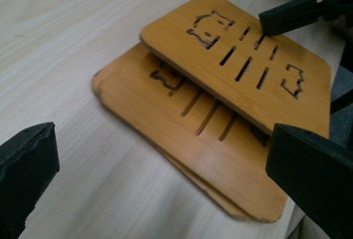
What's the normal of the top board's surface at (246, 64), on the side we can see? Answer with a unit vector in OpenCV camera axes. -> [0.38, -0.52, -0.77]
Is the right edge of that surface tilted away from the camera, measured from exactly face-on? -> yes
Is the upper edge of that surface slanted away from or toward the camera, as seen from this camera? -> away
